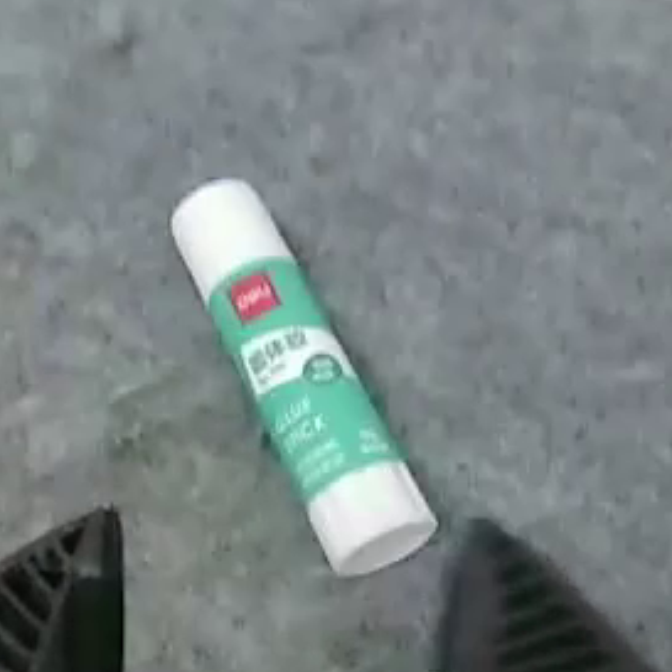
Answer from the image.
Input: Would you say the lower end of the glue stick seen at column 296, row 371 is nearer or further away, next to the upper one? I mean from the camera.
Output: nearer
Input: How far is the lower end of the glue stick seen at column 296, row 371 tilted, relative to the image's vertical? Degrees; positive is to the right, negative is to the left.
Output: 28
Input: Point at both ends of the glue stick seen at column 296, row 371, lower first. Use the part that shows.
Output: column 396, row 560 and column 199, row 188
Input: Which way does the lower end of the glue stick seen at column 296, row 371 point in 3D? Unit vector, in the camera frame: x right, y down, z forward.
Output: x=0.43, y=0.75, z=-0.50
